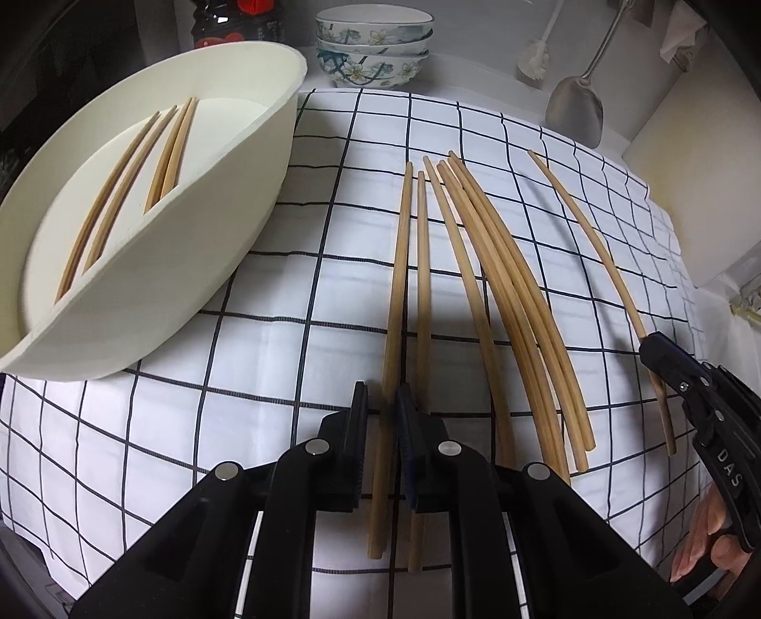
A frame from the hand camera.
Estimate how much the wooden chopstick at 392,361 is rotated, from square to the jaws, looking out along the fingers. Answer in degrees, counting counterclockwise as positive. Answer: -7
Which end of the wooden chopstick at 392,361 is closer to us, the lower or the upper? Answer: Lower
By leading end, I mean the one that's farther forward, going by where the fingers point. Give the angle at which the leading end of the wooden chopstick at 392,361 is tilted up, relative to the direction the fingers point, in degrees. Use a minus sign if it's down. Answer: 51
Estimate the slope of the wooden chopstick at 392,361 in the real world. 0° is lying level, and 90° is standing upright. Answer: 0 degrees
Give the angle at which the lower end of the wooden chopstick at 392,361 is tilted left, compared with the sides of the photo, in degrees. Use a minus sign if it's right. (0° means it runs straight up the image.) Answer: 5
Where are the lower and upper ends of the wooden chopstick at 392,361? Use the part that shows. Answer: 371,558 and 408,162
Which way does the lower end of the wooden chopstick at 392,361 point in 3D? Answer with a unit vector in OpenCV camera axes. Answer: (-0.10, 0.90, -0.43)
